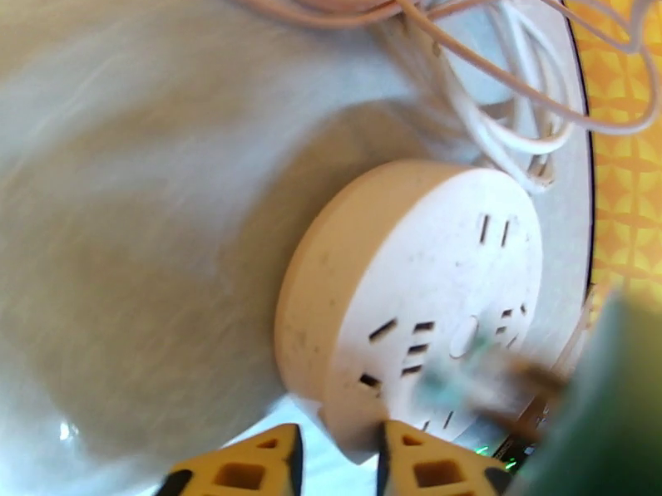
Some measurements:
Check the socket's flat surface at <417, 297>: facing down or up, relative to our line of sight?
Down
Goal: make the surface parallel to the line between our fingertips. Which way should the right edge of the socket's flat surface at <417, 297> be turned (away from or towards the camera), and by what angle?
Turn it 30 degrees towards the camera
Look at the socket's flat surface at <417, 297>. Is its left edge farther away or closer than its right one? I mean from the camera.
Closer
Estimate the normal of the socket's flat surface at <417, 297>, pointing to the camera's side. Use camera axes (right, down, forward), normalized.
x=0.51, y=0.21, z=-0.83
